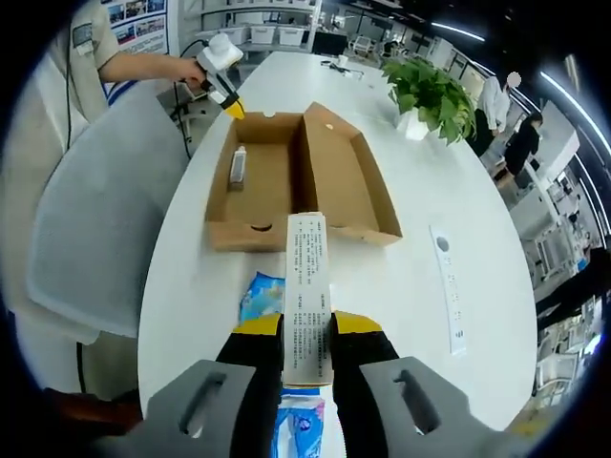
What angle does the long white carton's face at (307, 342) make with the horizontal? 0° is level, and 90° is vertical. 15 deg
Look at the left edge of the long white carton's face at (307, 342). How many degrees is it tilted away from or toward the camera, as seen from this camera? 2 deg away
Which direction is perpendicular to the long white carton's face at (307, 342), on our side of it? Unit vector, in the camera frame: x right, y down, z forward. [-0.04, -0.65, -0.76]
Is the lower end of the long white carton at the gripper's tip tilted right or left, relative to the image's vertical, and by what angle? 1 deg right
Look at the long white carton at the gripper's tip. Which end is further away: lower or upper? upper
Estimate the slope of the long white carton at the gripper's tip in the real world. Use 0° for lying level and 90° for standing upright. 7 deg
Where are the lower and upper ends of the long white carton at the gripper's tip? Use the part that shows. (308, 385) and (306, 213)
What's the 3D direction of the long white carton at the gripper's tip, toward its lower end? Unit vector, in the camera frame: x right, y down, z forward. [0.01, 0.80, -0.60]
